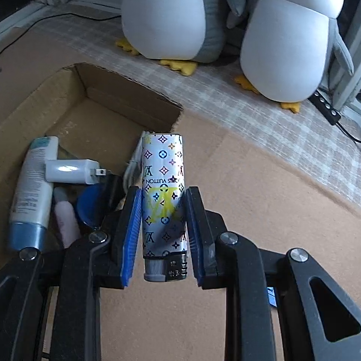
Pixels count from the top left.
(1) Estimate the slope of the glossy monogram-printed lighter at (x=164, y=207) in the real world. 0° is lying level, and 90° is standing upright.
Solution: 11°
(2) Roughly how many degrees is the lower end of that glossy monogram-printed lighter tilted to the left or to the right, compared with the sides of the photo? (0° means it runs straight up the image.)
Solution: 1° to the right
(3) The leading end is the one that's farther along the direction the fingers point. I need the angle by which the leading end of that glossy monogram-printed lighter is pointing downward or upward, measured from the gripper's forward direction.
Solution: 52° upward
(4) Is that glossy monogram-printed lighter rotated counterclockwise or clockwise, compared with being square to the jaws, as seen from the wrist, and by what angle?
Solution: 2° counterclockwise
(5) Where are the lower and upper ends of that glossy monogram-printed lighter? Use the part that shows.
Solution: (x=165, y=281) and (x=162, y=132)
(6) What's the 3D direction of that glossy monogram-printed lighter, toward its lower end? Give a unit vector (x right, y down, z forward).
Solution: [0.05, 0.98, -0.21]
